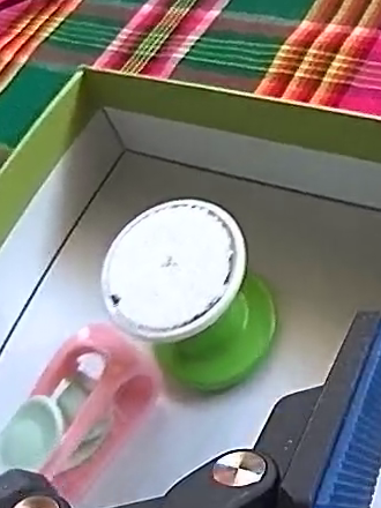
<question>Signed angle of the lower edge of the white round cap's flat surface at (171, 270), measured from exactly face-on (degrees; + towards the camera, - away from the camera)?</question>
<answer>32</answer>
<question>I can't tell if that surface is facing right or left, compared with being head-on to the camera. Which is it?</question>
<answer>Left</answer>
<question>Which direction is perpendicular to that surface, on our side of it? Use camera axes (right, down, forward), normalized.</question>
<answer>(-0.36, -0.50, -0.78)</answer>
